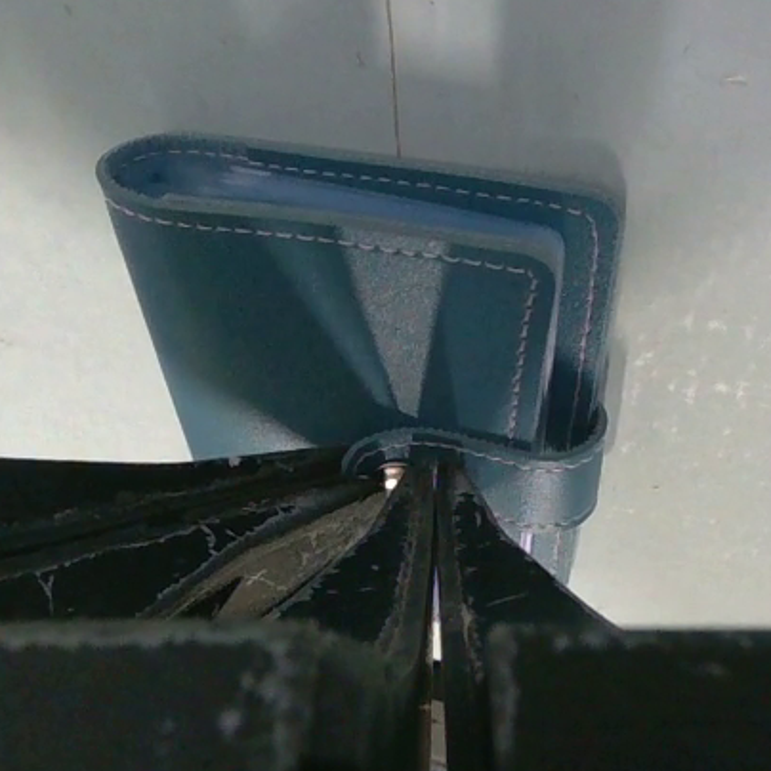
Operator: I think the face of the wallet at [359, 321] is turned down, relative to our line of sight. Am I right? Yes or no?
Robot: yes
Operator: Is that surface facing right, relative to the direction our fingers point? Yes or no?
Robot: no
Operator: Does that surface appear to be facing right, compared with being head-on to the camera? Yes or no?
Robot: no
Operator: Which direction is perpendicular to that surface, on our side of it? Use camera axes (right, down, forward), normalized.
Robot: [-0.26, 0.64, -0.72]
